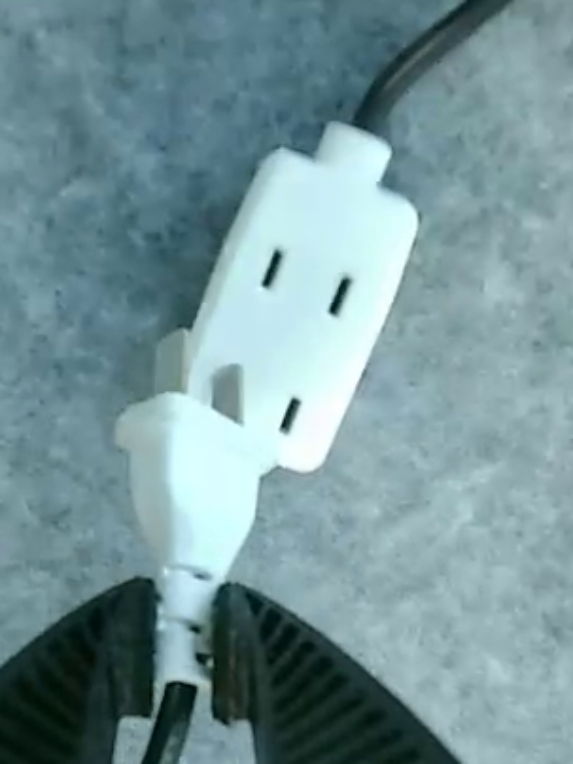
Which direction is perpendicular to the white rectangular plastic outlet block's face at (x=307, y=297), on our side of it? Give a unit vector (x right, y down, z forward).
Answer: (0.06, 0.07, -1.00)
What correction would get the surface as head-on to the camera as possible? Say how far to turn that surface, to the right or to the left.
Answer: turn it 5° left
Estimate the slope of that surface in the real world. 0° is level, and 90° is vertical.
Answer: 6°
